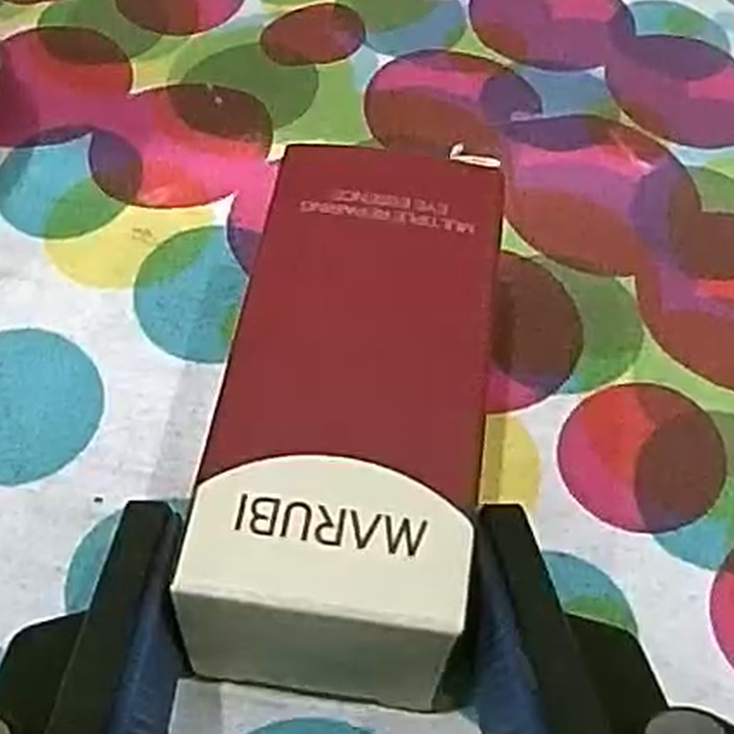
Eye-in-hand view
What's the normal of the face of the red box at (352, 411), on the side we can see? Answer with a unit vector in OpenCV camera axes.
[0.02, -0.54, -0.84]
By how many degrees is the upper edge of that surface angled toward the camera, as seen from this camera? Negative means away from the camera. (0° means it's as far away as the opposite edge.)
-30
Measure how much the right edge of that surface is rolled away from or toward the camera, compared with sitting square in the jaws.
toward by 1 degree
